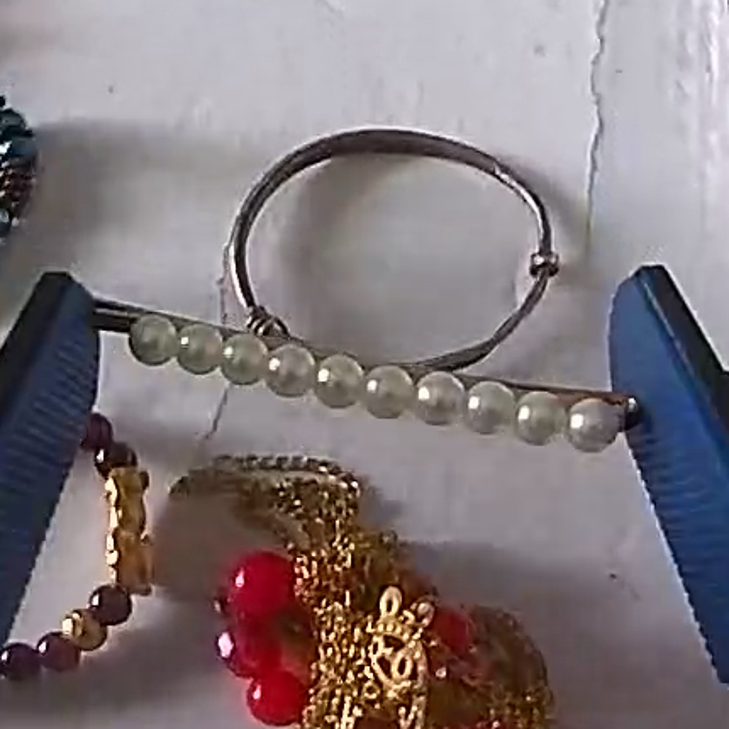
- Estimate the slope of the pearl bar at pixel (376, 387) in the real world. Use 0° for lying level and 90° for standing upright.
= 2°
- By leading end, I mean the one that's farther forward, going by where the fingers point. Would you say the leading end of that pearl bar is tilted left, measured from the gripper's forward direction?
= yes
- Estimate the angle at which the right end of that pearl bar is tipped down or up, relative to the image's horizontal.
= down by 11°
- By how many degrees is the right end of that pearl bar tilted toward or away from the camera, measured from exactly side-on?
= toward by 9°
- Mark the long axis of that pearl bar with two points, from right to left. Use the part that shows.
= (626, 429) and (127, 331)
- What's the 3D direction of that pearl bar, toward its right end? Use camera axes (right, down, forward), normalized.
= [0.97, 0.19, -0.16]
